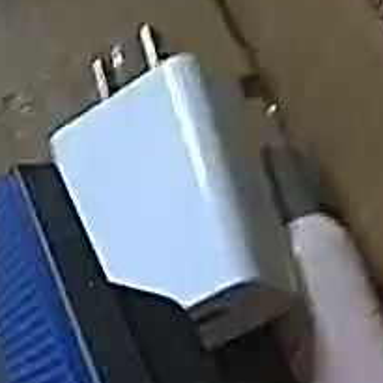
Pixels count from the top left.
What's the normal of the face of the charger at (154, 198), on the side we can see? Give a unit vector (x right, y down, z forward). (-0.47, -0.25, -0.84)
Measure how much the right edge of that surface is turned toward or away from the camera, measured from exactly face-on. 31° toward the camera.
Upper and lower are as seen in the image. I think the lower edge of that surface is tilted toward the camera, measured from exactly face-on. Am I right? Yes.
